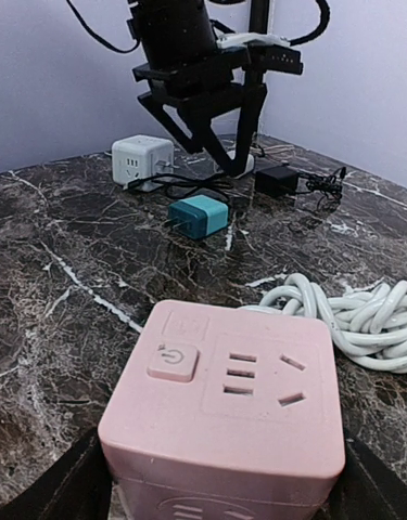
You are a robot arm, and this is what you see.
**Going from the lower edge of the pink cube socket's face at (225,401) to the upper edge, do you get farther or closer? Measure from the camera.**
Farther

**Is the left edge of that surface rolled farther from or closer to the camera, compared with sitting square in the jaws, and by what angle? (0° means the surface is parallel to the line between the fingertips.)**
3 deg closer

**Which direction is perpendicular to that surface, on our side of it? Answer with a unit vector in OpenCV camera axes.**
(0.03, -0.85, -0.53)

